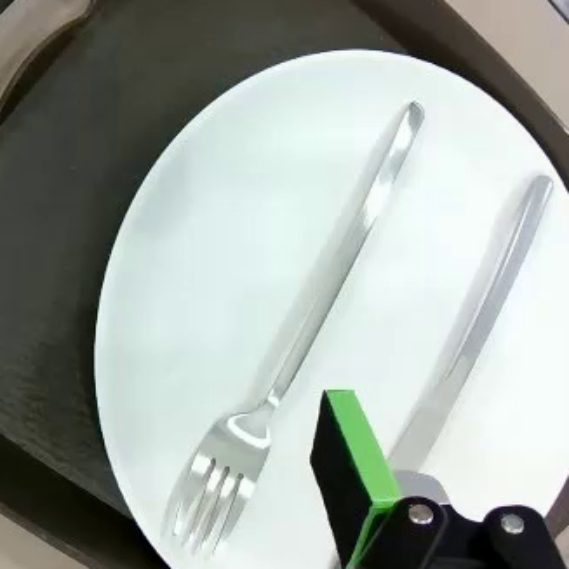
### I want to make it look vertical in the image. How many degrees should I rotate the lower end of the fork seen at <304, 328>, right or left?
turn it 28° right

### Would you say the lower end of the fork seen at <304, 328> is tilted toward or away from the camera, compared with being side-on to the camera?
toward

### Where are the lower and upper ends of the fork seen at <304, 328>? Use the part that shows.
<179, 545> and <414, 102>

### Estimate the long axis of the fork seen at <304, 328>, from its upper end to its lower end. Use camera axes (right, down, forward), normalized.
[-0.46, 0.86, -0.20]

